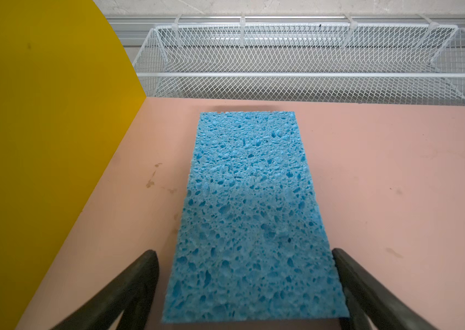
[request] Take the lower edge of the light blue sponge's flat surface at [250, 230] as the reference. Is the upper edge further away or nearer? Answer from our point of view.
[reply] further away
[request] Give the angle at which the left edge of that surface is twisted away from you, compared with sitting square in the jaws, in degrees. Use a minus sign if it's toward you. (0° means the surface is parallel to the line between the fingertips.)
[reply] 1
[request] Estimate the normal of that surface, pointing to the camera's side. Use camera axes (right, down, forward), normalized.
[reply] [-0.06, -0.59, -0.80]
